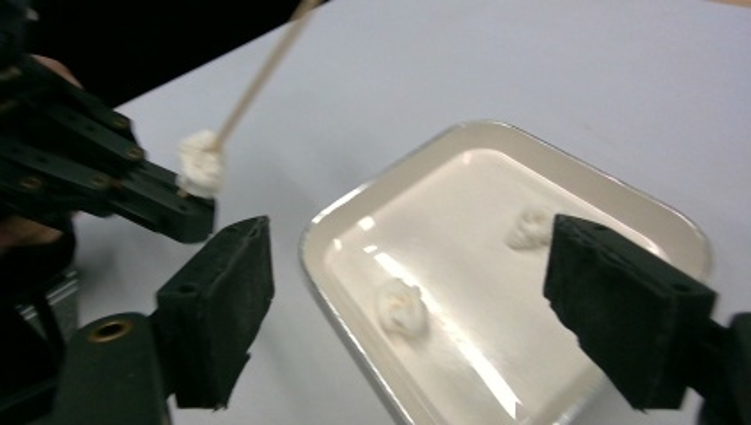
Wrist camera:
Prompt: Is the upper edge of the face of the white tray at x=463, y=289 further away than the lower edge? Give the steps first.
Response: Normal (right, down, forward): [-0.23, -0.64, -0.73]
Result: Yes

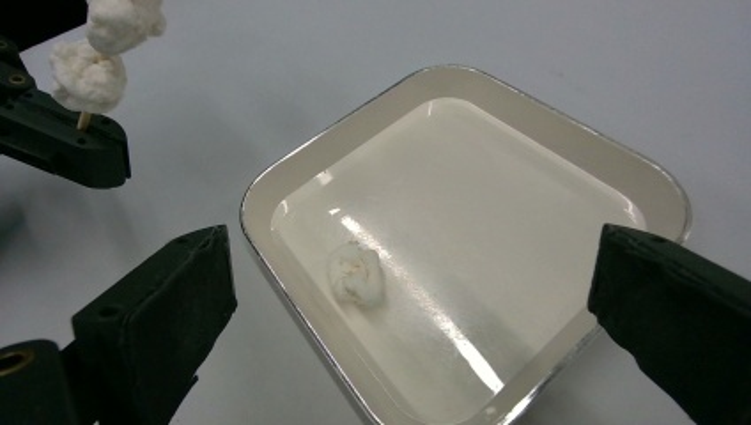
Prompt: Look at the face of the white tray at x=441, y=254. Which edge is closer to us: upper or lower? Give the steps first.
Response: Normal (right, down, forward): [-0.17, -0.57, -0.80]
Result: Lower

